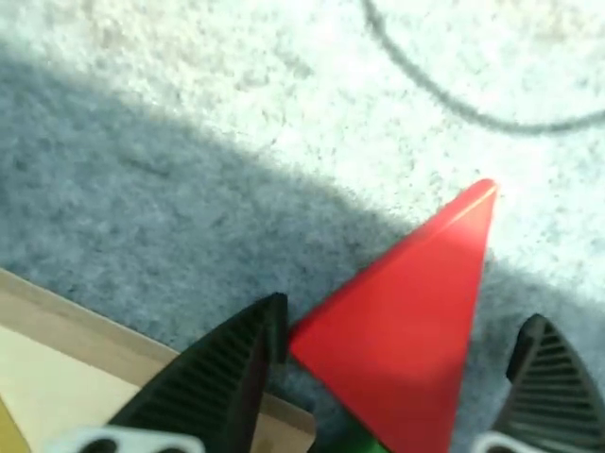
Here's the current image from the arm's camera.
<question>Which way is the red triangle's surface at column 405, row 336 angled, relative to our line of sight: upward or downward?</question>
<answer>downward</answer>
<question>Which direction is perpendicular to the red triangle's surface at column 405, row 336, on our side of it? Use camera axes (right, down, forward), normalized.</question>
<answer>(-0.02, 0.27, -0.96)</answer>
